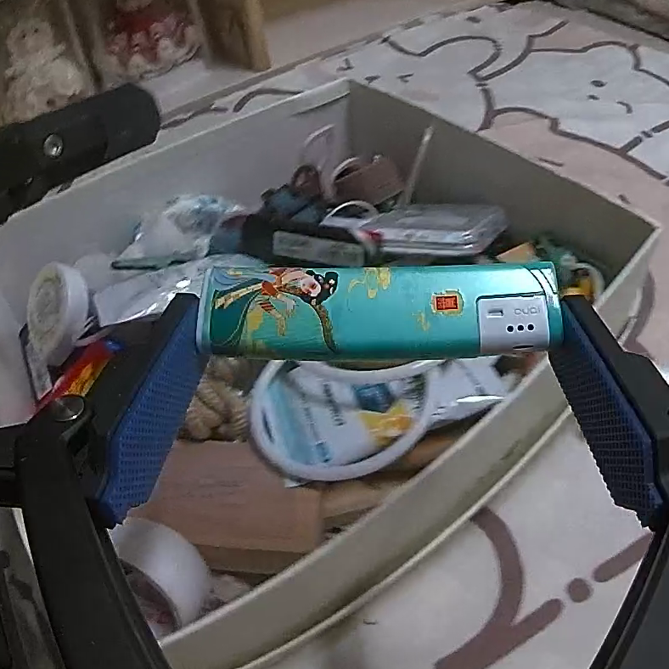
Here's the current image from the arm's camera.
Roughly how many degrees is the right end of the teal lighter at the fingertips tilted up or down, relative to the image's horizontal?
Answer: up by 1 deg
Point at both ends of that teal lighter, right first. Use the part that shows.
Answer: column 561, row 306 and column 198, row 311
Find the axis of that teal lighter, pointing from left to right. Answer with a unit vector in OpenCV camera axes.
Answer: (1.00, 0.00, -0.09)
